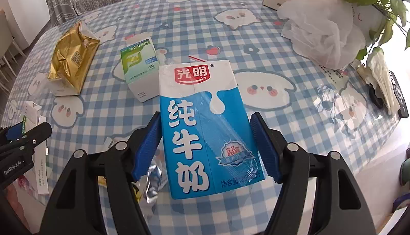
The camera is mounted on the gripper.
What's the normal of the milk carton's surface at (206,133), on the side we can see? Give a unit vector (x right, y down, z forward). [0.07, -0.36, -0.93]
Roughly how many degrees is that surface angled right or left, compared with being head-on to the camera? right by 5°
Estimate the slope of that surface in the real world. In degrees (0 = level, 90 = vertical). 6°
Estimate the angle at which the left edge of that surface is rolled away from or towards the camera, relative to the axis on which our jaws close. towards the camera by 5°
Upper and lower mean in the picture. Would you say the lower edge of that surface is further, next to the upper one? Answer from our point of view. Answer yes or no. no
